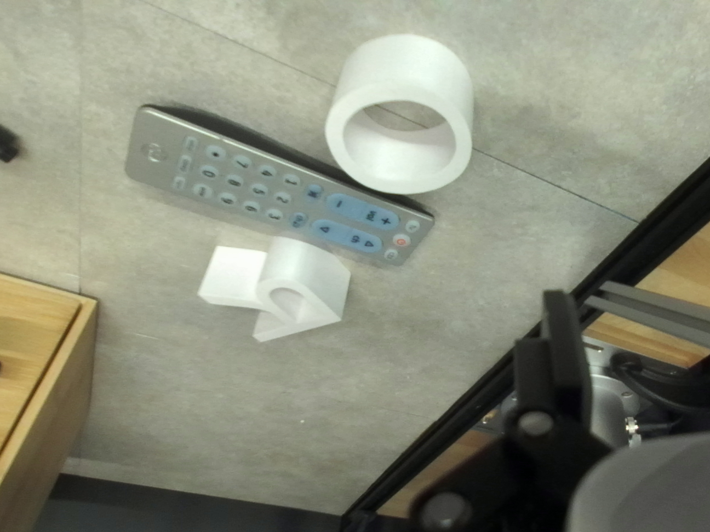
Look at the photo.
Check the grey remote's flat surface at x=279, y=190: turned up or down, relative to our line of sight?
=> Down.
